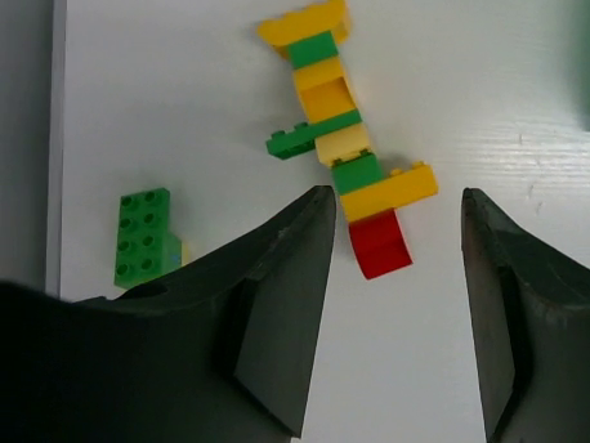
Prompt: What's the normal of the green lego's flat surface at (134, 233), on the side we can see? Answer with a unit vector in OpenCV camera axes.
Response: [-0.28, -0.32, -0.91]

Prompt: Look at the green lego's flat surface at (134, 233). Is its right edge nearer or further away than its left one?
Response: nearer

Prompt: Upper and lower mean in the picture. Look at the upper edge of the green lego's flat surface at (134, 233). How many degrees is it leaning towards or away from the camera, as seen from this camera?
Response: 21° away from the camera

